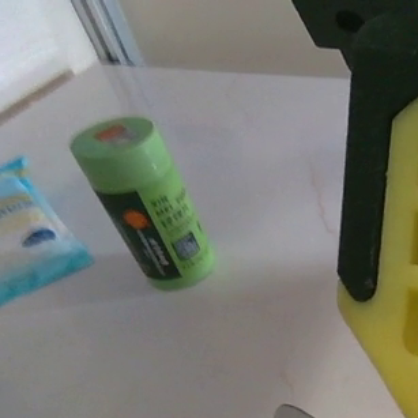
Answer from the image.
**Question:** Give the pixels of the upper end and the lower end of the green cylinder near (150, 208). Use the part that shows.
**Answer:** (106, 122) and (189, 286)

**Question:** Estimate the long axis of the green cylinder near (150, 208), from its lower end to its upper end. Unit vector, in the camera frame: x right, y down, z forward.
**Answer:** (-0.30, -0.82, -0.49)

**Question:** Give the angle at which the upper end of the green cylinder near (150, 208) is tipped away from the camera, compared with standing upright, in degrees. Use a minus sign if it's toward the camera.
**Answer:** 2

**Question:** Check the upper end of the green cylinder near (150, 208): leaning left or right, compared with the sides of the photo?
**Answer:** Left.

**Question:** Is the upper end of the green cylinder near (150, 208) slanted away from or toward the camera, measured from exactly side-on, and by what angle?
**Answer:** 29 deg toward.

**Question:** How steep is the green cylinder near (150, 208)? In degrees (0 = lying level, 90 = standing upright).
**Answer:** 88 deg.

